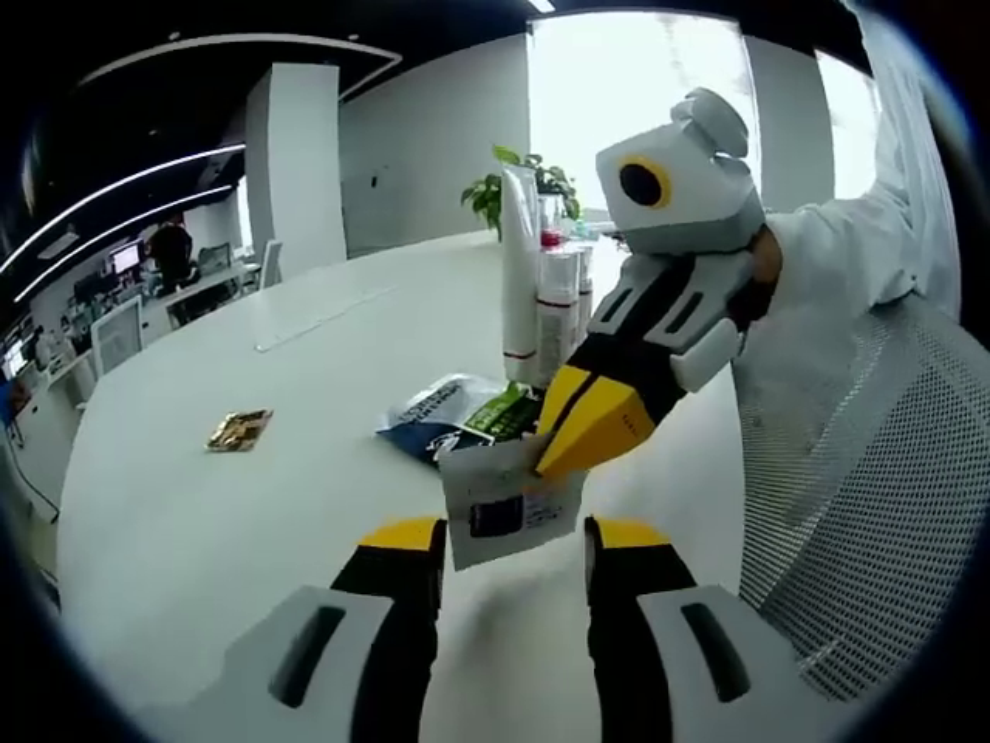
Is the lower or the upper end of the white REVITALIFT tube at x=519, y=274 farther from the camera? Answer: The lower end.
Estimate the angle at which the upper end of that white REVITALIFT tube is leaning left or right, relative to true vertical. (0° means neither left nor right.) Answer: 1 degree left.
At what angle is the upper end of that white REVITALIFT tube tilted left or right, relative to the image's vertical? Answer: 2 degrees left.
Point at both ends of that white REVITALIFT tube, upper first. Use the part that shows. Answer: x=514, y=166 and x=521, y=383
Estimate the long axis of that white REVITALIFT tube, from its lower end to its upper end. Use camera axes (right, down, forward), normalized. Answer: (-0.06, -0.86, -0.51)
